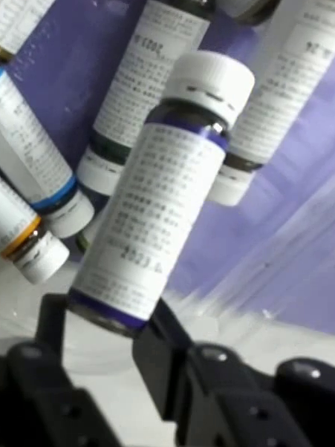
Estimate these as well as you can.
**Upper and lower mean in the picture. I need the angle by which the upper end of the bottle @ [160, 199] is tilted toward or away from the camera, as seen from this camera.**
Away by 3 degrees.

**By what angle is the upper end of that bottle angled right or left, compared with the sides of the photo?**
Right by 24 degrees.

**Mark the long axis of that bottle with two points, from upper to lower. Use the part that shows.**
[225, 56] and [102, 326]

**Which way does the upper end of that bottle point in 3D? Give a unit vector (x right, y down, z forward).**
(0.40, -0.92, 0.02)

